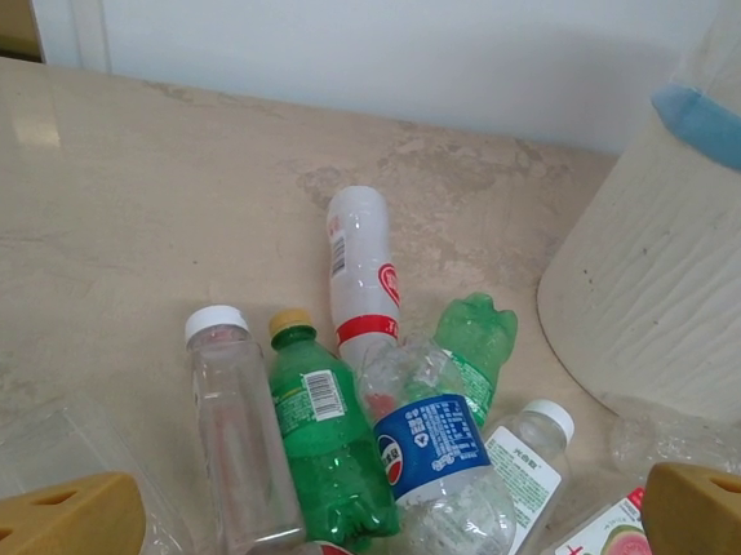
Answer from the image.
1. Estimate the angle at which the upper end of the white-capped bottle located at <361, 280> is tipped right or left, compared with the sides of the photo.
2° left
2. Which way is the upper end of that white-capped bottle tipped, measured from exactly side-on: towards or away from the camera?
away from the camera
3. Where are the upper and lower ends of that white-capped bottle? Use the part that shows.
<358, 186> and <364, 372>
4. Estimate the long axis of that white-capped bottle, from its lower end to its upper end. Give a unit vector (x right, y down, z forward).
(-0.04, -0.85, 0.52)
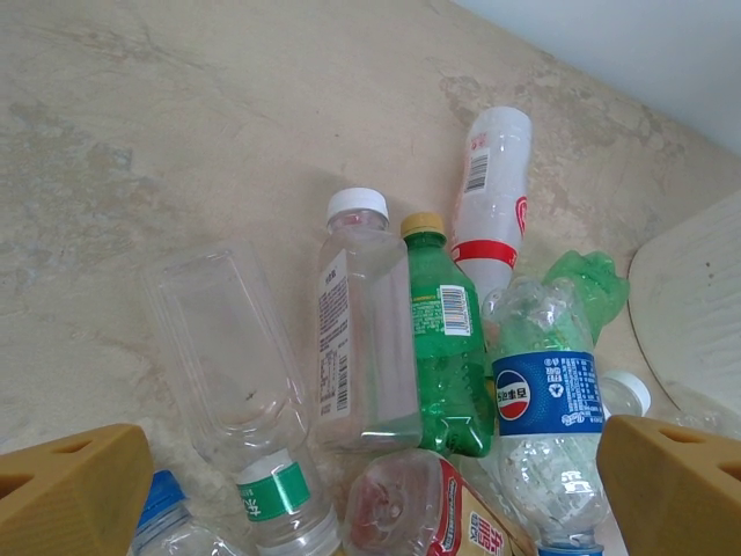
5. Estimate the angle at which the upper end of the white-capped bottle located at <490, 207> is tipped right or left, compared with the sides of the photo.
6° right
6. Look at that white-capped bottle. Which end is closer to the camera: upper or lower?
the lower end
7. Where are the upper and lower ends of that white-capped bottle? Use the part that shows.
<500, 107> and <480, 301>
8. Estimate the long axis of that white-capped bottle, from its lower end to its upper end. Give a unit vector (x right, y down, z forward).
(0.19, -0.93, 0.33)
